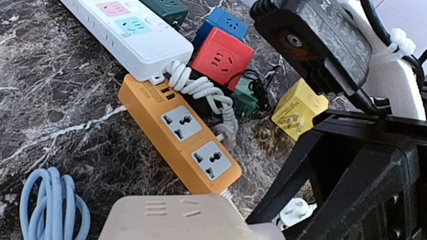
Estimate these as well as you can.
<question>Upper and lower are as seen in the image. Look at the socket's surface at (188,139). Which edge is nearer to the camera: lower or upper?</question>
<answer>The lower edge.</answer>
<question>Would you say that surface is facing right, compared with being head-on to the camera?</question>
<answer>Yes.</answer>
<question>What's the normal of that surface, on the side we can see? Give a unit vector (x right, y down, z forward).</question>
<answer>[0.45, -0.53, -0.72]</answer>
